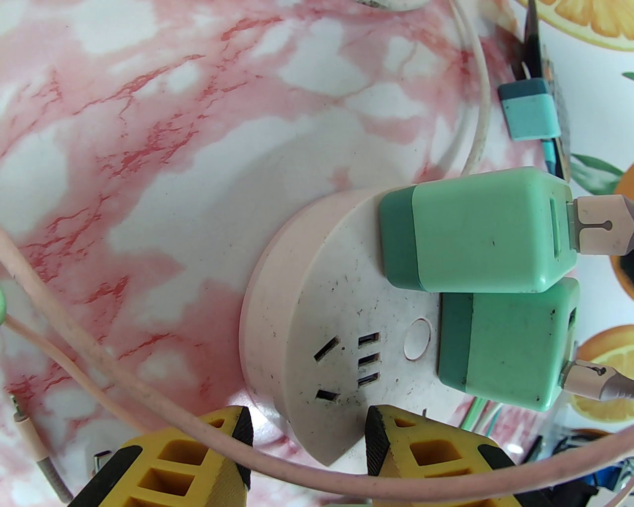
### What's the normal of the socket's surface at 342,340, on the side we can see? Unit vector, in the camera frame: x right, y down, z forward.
x=0.53, y=0.05, z=-0.85

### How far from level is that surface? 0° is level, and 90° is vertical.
2 degrees

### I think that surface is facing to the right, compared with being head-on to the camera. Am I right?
yes

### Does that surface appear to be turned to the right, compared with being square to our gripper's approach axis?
yes

